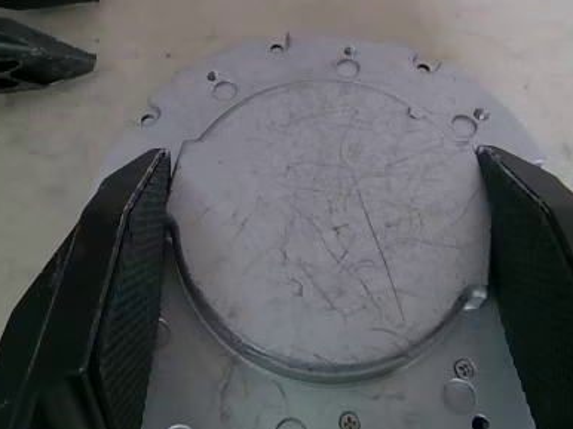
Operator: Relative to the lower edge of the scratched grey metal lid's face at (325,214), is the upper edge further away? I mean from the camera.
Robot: yes
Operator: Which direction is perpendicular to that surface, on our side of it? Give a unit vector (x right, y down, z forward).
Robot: [-0.02, -0.43, -0.90]
